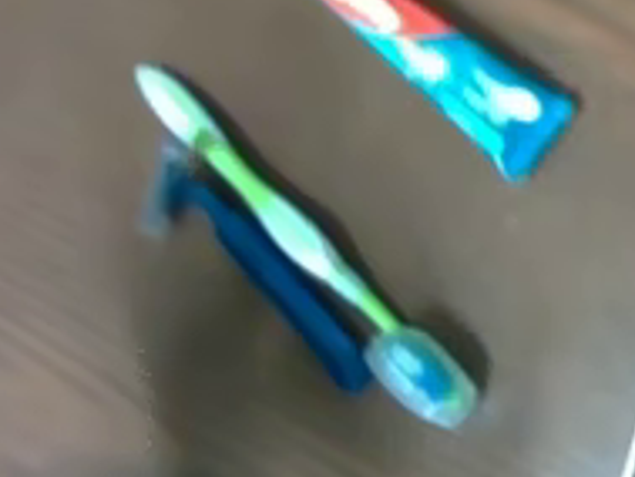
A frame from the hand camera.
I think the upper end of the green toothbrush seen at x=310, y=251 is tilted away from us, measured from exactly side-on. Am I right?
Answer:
Yes
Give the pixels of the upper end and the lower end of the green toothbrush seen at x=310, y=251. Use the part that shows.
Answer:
x=138, y=66 and x=466, y=418
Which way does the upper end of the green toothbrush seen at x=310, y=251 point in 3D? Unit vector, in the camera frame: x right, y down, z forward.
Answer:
(-0.55, -0.65, 0.53)
